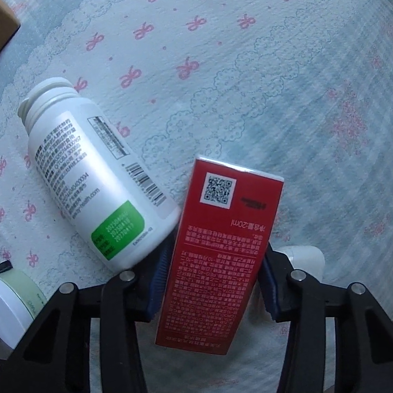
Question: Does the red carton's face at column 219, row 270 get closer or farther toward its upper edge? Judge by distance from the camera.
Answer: Closer

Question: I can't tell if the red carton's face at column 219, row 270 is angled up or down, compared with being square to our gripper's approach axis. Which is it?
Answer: Up

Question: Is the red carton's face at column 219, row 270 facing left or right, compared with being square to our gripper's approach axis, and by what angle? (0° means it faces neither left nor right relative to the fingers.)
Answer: 0°

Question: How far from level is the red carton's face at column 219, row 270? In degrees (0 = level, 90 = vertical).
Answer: 6°

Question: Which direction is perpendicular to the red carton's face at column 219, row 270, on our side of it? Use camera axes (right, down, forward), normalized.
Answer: [-0.06, 0.08, -0.99]

